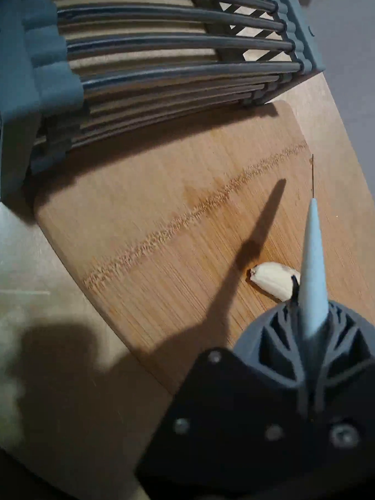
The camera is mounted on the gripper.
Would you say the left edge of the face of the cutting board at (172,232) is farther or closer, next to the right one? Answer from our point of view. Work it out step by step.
Normal (right, down, forward): (0.50, -0.10, -0.86)
Result: closer
